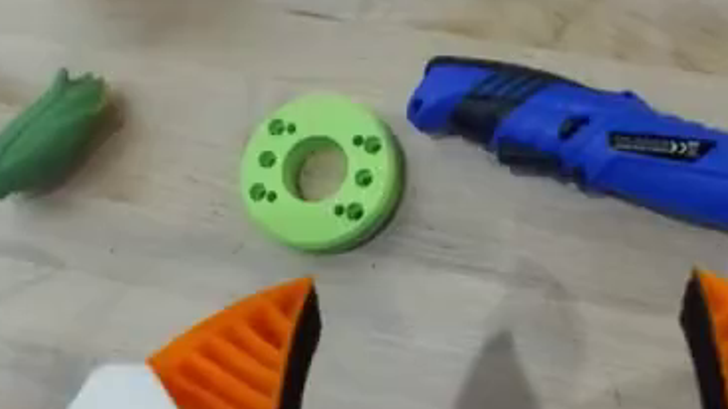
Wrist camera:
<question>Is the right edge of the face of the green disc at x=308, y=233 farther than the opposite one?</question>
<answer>no</answer>
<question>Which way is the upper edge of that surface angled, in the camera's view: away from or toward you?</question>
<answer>away</answer>
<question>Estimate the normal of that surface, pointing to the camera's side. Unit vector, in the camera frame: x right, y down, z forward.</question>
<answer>[-0.30, -0.25, -0.92]</answer>
